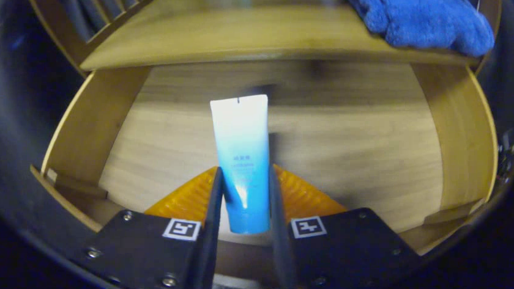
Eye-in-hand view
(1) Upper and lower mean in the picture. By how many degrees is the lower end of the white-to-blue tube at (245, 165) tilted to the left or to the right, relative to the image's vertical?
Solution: 7 degrees to the right
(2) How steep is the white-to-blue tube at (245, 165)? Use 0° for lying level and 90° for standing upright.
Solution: 27 degrees
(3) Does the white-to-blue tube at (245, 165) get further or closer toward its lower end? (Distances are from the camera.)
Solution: further
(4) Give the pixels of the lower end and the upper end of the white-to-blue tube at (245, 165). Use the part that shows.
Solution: (254, 233) and (238, 96)
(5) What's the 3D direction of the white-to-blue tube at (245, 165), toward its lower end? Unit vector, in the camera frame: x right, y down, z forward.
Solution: x=0.10, y=0.99, z=0.08
